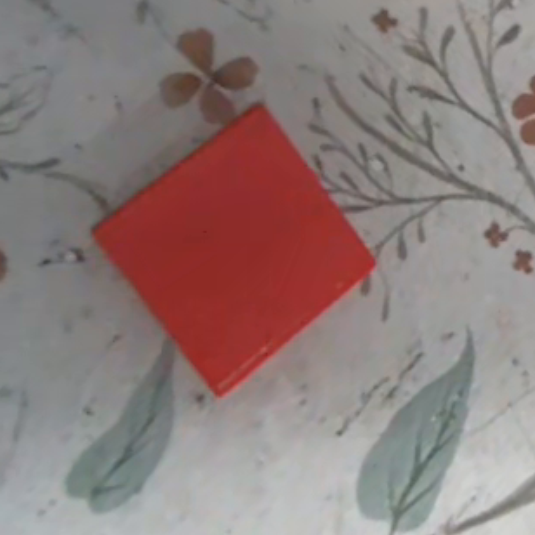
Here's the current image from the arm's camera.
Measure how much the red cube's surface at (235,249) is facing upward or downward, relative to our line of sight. 1 deg upward
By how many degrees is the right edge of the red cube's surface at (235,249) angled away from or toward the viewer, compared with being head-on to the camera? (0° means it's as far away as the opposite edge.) 6 deg away from the viewer
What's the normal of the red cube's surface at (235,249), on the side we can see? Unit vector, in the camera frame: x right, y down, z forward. x=0.13, y=-0.01, z=-0.99
